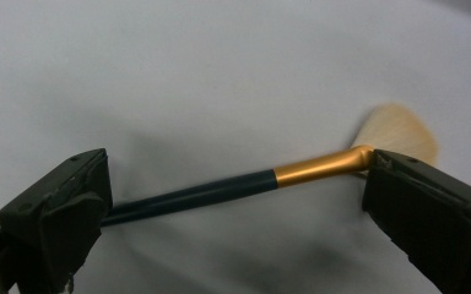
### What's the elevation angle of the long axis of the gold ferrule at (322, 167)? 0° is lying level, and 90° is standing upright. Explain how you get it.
Ends: left (276, 178); right (375, 154)
Axis, right to left (right, down, forward): x=-0.97, y=0.24, z=-0.06
Up: x=0.04, y=-0.01, z=-1.00
Result: 1°

